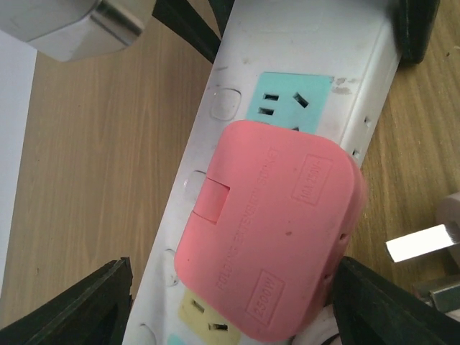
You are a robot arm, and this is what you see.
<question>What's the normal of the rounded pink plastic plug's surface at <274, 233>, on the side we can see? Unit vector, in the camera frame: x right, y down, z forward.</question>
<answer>(-0.58, -0.20, -0.79)</answer>
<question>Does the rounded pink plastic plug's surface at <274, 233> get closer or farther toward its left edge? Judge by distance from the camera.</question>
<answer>farther</answer>
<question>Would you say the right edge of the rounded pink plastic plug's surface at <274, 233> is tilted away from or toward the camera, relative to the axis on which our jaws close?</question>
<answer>toward the camera</answer>
